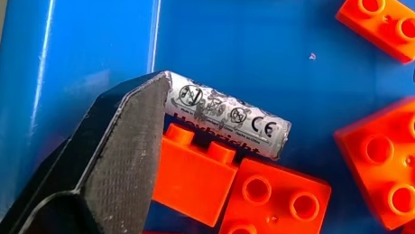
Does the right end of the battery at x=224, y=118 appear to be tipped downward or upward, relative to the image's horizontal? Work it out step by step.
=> Ends: right x=285, y=144; left x=163, y=91
Result: Down
